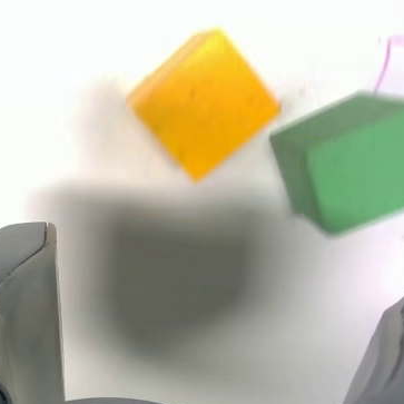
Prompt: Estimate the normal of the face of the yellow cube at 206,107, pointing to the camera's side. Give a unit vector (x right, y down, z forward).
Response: (0.20, 0.26, -0.94)

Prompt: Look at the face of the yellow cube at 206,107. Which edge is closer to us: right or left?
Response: Left.

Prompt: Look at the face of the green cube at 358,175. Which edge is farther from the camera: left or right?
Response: Right.

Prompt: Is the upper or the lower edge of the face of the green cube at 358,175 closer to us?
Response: Upper.

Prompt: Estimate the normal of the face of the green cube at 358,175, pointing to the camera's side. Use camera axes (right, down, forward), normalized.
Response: (0.16, 0.30, -0.94)

